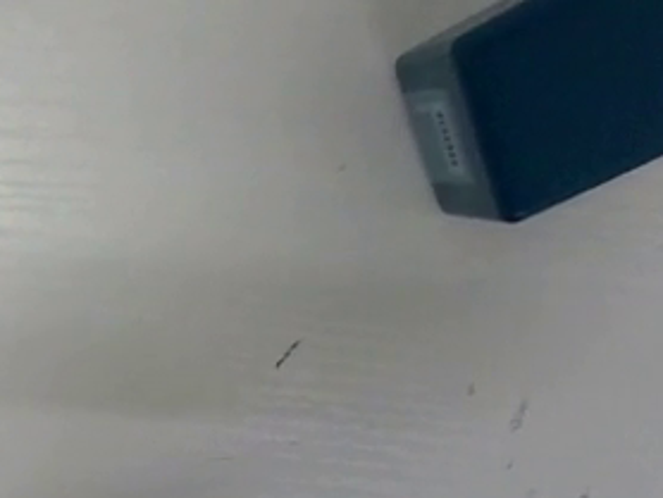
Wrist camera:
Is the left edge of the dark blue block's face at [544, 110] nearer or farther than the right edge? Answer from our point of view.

nearer

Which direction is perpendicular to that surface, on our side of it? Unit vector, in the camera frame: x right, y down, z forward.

x=0.25, y=0.11, z=-0.96

